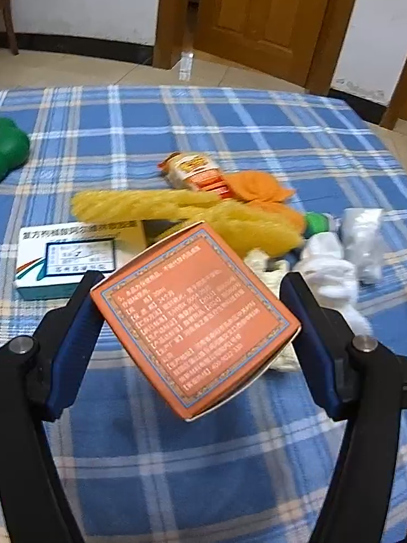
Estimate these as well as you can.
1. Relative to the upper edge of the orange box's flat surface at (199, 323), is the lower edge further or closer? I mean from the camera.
closer
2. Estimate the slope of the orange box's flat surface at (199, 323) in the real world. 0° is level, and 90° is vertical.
10 degrees
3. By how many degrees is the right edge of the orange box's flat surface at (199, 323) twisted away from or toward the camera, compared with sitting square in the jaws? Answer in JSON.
{"direction": "away", "degrees": 4}
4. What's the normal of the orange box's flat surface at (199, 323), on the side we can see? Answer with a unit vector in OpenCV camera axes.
x=0.10, y=-0.42, z=-0.90
